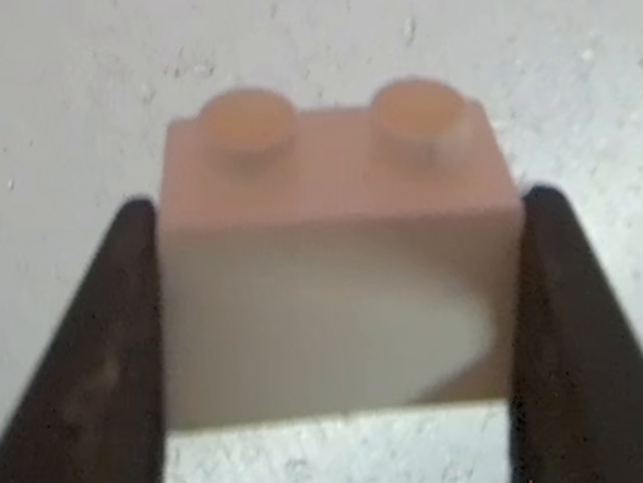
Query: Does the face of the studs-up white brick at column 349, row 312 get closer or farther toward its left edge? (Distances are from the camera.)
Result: Closer
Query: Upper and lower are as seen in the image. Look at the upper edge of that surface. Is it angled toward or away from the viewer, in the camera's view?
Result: Toward the viewer
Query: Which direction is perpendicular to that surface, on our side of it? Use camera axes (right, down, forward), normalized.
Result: x=0.08, y=0.64, z=-0.77
